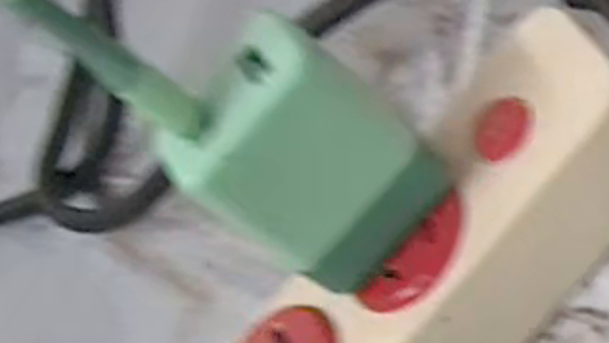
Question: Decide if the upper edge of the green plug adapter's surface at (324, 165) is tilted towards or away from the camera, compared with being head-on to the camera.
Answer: Towards the camera

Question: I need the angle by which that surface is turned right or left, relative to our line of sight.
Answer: Right by 19°

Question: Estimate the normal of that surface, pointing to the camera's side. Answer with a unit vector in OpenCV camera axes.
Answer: x=0.28, y=0.45, z=-0.85

